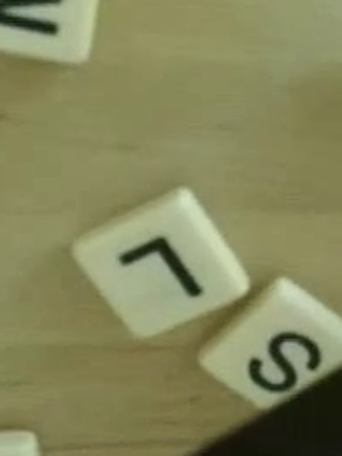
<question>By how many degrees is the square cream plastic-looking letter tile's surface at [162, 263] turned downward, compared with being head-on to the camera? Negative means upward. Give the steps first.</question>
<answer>Normal (right, down, forward): x=-0.06, y=0.53, z=-0.85
Result: 34</answer>
